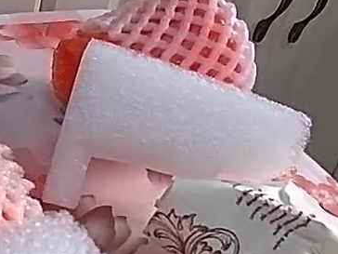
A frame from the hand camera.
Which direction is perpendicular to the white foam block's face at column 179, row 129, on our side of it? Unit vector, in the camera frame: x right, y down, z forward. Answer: (0.25, 0.02, -0.97)
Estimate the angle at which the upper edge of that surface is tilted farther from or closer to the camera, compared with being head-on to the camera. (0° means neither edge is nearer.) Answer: 1° closer to the camera
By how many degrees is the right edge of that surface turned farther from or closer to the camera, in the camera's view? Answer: 16° farther from the camera
